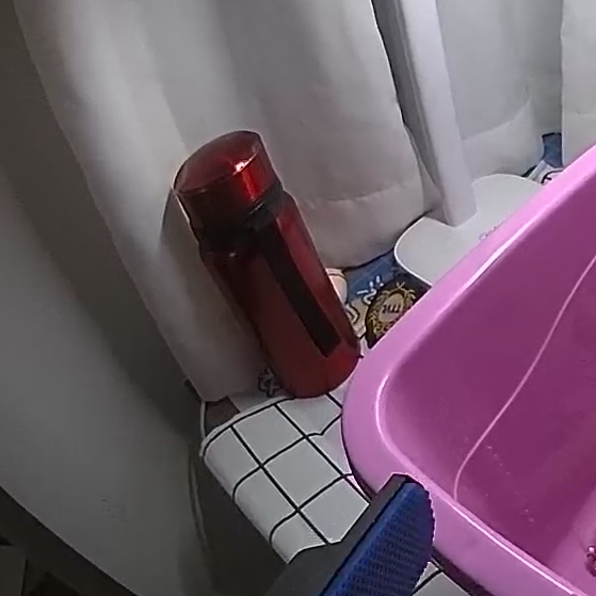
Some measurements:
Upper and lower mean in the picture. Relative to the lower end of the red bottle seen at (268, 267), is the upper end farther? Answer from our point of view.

No

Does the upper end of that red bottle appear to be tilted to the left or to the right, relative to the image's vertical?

Left

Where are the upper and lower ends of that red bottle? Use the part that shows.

(209, 142) and (337, 387)

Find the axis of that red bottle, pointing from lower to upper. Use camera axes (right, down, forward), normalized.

[-0.44, -0.75, -0.50]

